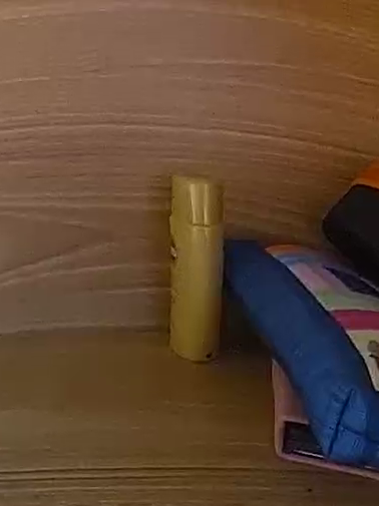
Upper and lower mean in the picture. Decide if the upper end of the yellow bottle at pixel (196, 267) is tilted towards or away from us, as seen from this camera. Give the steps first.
Ends: upper (196, 176); lower (192, 360)
Axis, lower to upper (right, down, forward): (0.05, -0.96, -0.26)
Result: Towards
